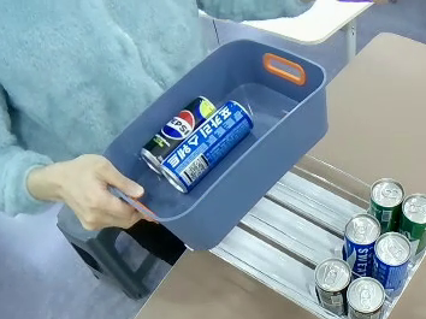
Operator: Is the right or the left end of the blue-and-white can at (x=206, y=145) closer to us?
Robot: left
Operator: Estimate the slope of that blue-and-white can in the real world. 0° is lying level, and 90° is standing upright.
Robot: 2 deg
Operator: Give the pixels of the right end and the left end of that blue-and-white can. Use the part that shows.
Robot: (x=245, y=110) and (x=169, y=182)
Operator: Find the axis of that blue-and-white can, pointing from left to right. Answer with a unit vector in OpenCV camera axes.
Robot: [0.68, -0.68, 0.28]
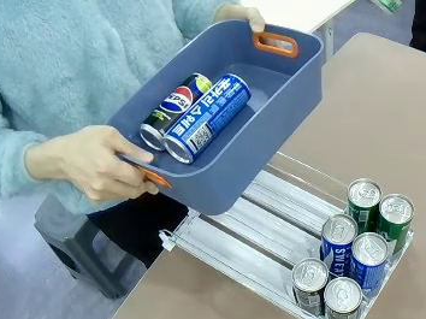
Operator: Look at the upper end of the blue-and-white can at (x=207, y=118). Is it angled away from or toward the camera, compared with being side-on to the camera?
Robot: away
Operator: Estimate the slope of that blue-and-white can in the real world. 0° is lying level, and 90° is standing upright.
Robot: 2 deg
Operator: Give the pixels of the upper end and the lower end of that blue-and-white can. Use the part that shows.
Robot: (x=243, y=80) and (x=173, y=157)
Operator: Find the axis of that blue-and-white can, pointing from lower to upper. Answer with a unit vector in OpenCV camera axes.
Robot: [0.59, -0.72, 0.37]
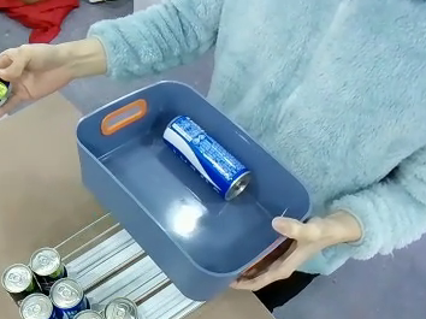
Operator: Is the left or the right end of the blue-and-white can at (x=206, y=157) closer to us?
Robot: right
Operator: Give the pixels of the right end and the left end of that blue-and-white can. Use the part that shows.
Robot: (x=243, y=189) and (x=168, y=125)
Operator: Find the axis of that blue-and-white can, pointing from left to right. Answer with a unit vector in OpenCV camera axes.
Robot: [0.71, 0.60, -0.36]
